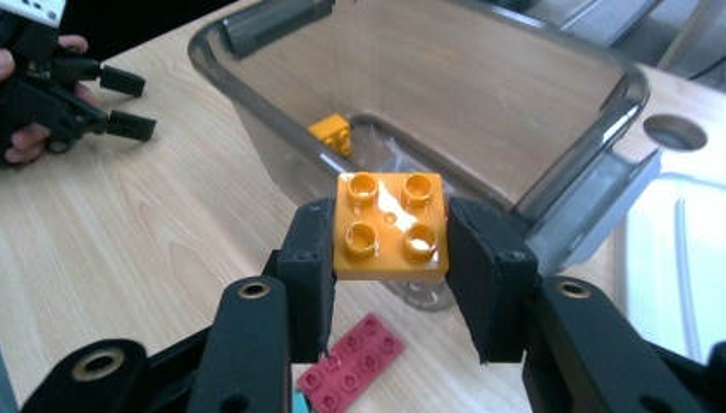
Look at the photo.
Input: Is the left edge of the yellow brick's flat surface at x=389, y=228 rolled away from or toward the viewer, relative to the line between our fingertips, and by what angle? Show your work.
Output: Normal (right, down, forward): [-0.01, -0.51, -0.86]
Line between the fingertips: [1.00, 0.01, 0.01]
Result: 1° away
